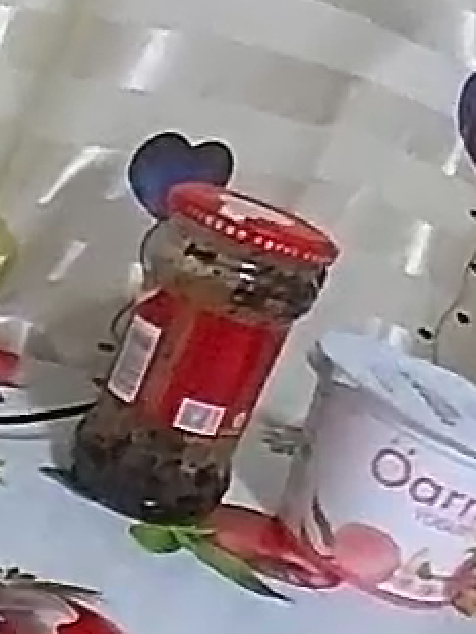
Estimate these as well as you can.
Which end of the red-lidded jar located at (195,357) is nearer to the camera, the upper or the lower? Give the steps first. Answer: Ends: lower (128,515); upper (264,202)
Axis, upper to lower (right, down, forward): [-0.38, 0.89, 0.23]
Result: upper
